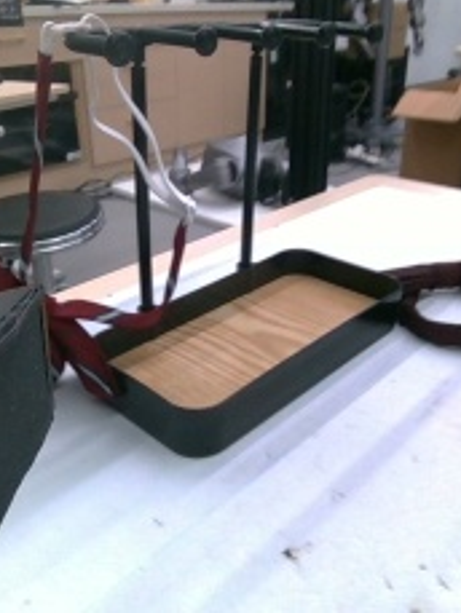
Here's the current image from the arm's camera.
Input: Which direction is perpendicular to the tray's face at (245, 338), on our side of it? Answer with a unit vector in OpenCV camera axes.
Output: x=0.00, y=-0.88, z=-0.48
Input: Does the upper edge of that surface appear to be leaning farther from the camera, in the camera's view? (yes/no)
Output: yes
